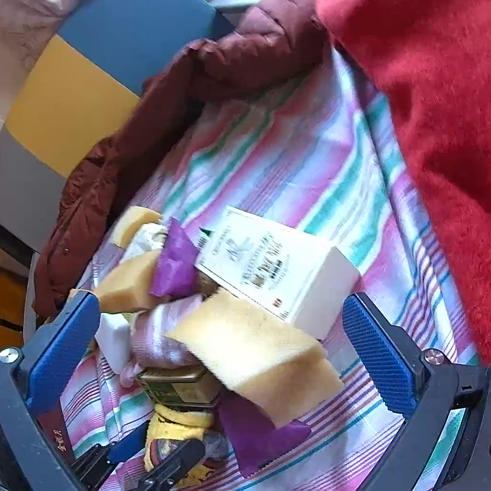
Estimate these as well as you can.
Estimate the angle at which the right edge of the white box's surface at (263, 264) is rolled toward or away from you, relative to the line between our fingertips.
toward by 42°
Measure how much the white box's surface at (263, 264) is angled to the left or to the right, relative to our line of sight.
left by 37°
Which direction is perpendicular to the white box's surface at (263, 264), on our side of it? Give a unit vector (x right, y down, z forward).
x=-0.61, y=-0.37, z=-0.70
